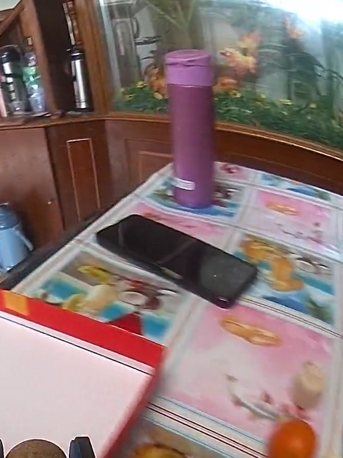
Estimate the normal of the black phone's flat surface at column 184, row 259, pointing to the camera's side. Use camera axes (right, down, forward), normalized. (0.08, -0.87, -0.48)
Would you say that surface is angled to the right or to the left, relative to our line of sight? Right.
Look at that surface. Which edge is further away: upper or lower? Upper.
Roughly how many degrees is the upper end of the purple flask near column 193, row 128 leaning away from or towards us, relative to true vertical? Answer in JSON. {"direction": "none", "degrees": 0}
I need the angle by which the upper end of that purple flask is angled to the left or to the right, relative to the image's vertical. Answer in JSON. {"direction": "left", "degrees": 3}
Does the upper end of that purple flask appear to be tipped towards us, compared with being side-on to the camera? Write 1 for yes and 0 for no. 1
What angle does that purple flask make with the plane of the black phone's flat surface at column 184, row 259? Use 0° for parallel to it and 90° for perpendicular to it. 86°.
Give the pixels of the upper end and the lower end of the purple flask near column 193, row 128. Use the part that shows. column 185, row 49 and column 195, row 208
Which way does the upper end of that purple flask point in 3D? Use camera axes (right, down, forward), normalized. (0.02, -0.89, -0.45)
